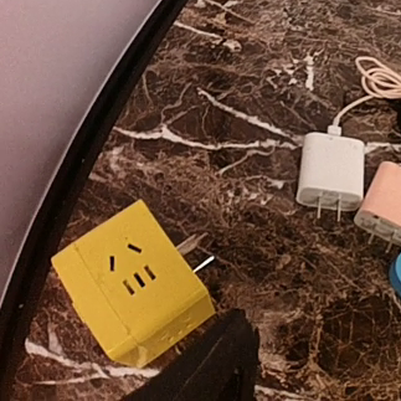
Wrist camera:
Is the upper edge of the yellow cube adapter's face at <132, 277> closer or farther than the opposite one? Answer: Farther
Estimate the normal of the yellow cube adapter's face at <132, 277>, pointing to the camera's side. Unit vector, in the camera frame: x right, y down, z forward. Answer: (-0.07, -0.42, -0.90)
